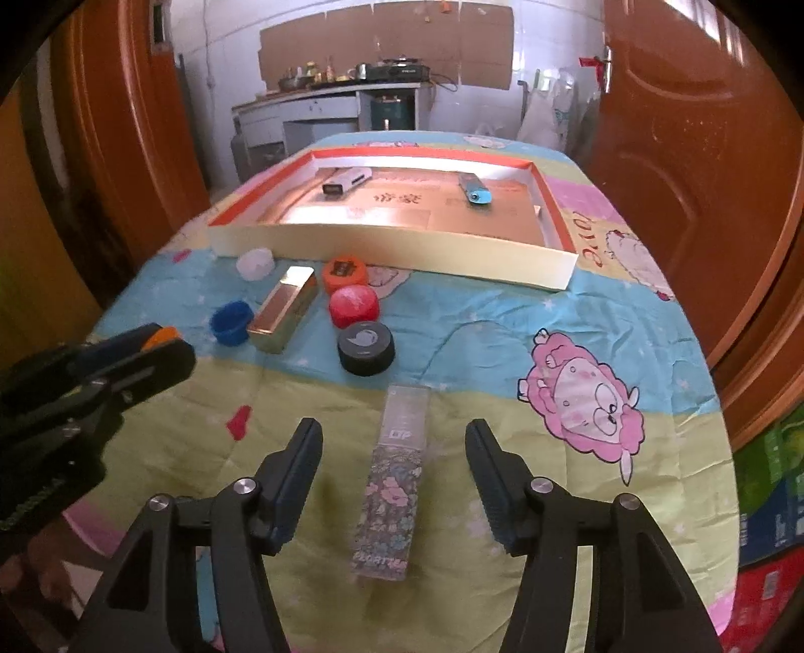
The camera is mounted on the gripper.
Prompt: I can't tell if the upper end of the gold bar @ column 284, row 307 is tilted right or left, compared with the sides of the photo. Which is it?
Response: right

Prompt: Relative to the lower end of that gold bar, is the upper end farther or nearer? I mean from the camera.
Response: farther

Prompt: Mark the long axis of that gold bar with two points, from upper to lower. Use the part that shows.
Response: column 311, row 267 and column 260, row 349

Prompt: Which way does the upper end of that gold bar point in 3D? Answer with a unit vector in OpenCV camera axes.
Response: [0.22, -0.73, 0.64]

